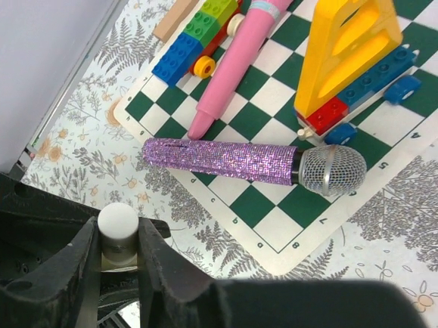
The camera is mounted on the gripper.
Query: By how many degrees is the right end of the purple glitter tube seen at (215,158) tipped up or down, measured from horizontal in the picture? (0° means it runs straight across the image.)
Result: 7 deg down
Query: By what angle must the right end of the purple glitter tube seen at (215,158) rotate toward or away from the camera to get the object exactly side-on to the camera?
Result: turn it 24 deg away from the camera
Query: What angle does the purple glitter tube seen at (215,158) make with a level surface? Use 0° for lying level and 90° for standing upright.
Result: 2 deg
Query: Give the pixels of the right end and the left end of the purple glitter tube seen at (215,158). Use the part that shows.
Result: (295,169) and (143,149)
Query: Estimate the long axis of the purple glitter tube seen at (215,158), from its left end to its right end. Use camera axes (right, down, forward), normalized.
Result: x=0.92, y=0.14, z=-0.37
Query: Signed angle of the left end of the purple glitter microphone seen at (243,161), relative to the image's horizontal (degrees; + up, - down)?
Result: 7
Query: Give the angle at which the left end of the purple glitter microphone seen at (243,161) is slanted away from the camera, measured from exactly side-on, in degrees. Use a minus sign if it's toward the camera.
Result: 21
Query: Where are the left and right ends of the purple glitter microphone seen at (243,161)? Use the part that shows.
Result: (143,150) and (365,175)
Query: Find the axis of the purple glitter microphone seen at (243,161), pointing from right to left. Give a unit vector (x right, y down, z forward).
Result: x=-0.91, y=-0.13, z=0.39
